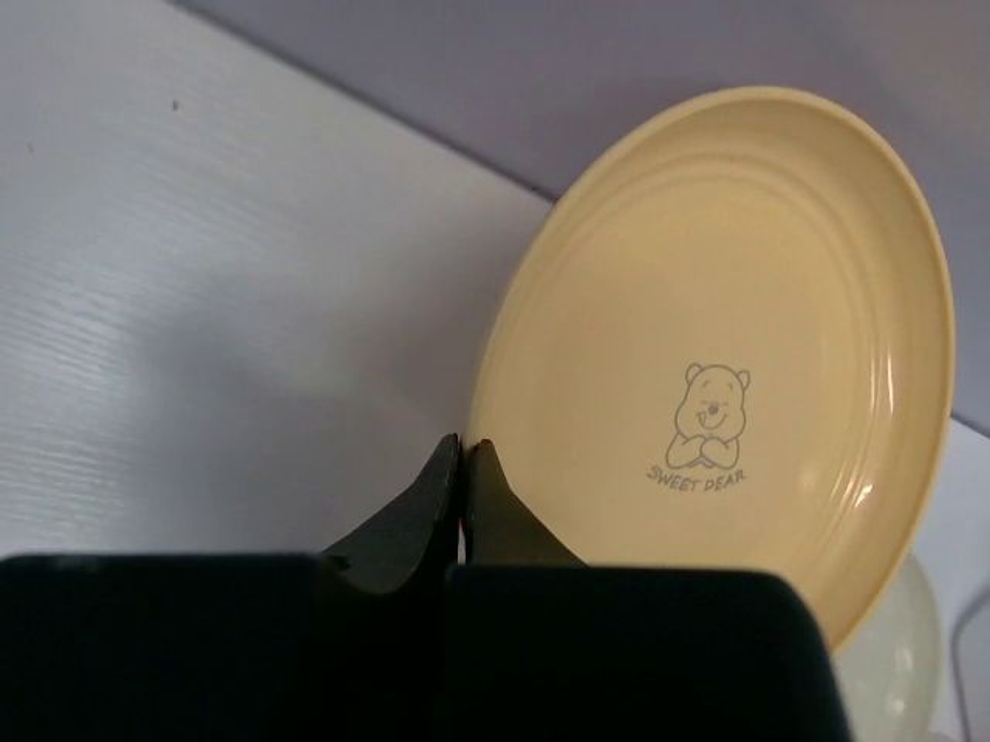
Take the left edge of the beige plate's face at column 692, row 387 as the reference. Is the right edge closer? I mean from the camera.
No.
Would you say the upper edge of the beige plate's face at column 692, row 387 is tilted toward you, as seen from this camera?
Yes.
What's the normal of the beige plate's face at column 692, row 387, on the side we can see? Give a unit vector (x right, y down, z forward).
[0.38, 0.17, -0.91]
